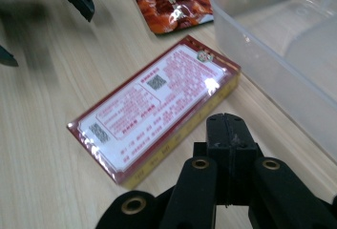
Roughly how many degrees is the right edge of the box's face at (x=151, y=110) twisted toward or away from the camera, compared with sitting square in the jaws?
1 degree toward the camera
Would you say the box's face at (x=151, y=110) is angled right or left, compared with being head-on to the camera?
left
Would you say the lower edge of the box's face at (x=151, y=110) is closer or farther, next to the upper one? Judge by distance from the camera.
closer
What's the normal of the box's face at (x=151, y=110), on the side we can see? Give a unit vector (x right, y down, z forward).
[-0.15, -0.47, -0.87]
